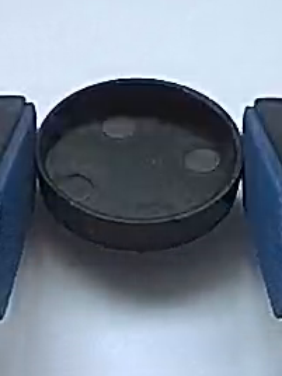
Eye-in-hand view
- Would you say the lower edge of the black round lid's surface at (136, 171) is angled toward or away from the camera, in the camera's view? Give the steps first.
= Normal (right, down, forward): x=-0.04, y=-0.55, z=-0.83
Result: Toward the camera
